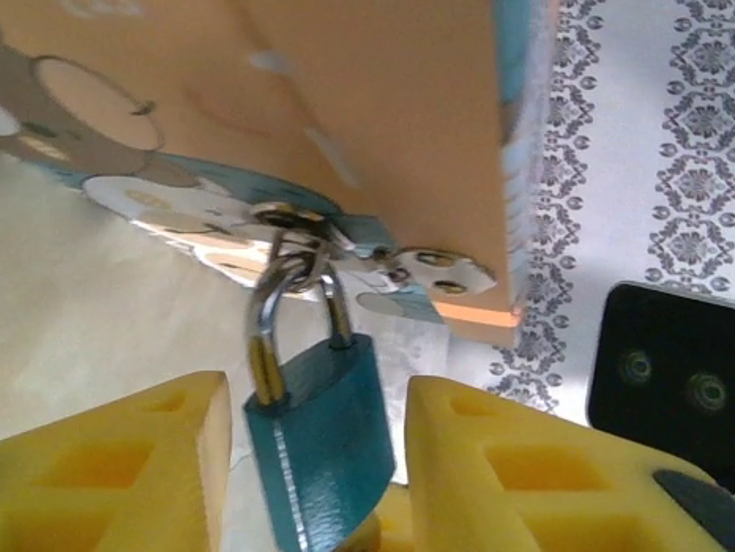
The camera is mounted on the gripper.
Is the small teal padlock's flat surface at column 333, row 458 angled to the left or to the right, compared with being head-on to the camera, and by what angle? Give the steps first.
Normal (right, down, forward): (0.78, 0.06, -0.62)
Result: 50 deg right.
